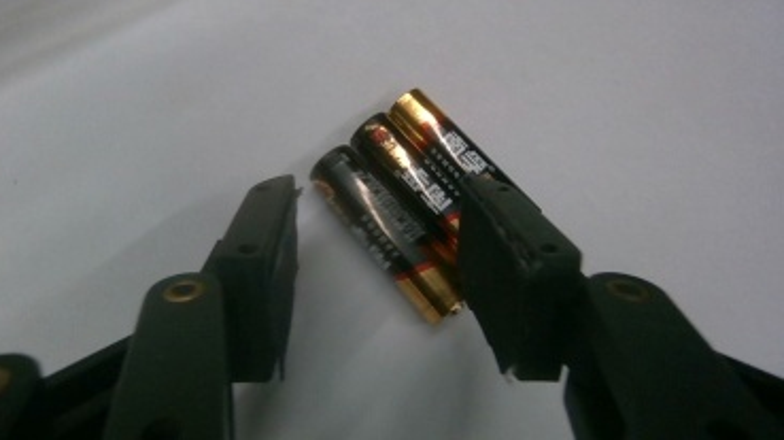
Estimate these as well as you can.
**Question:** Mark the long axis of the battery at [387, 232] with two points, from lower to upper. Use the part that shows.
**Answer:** [455, 312] and [323, 155]

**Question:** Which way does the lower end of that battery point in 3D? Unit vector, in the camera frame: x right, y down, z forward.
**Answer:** [0.64, 0.76, -0.08]

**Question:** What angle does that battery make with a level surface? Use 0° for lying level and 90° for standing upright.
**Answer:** 2 deg

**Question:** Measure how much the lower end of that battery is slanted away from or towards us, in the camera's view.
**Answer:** 4 deg towards us

